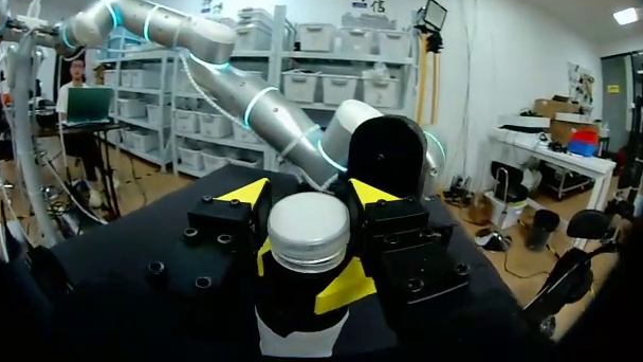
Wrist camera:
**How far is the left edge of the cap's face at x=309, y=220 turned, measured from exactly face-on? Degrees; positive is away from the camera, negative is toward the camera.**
2

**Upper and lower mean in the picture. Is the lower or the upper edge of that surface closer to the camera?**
The lower edge

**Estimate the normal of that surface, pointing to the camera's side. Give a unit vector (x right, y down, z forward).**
x=0.00, y=-0.77, z=-0.64

